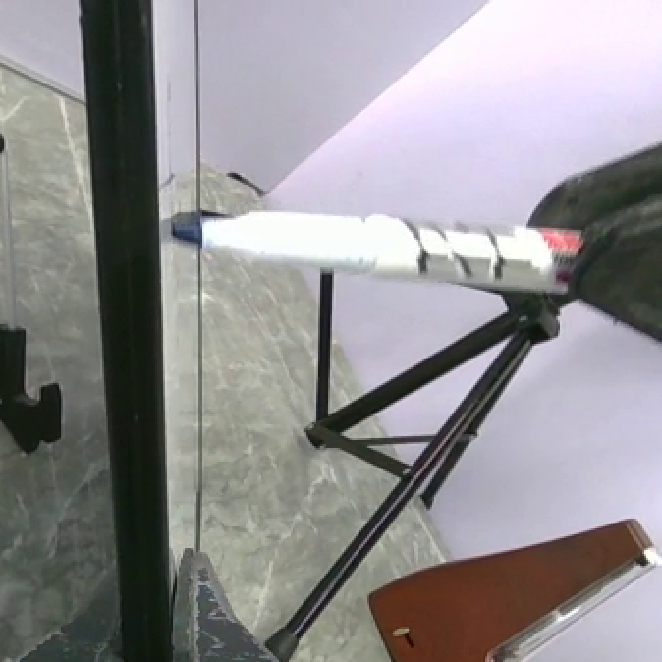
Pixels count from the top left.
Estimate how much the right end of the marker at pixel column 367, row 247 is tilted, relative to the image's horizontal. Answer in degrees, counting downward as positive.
5
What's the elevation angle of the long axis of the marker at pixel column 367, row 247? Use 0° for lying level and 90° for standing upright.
36 deg.
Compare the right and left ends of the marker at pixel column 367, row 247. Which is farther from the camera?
The right end.
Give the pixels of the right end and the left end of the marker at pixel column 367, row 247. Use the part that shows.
column 577, row 267 and column 173, row 230
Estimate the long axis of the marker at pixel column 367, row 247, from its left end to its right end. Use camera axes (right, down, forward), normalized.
[0.94, 0.08, 0.33]
